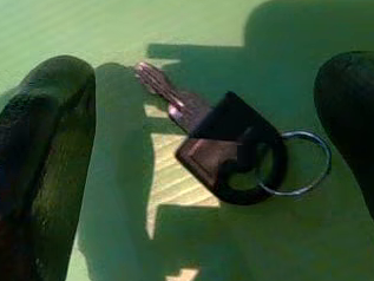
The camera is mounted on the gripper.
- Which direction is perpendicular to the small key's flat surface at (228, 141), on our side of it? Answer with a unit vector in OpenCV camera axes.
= x=-0.19, y=-0.24, z=-0.95
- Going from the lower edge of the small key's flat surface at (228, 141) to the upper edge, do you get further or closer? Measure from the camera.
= Further
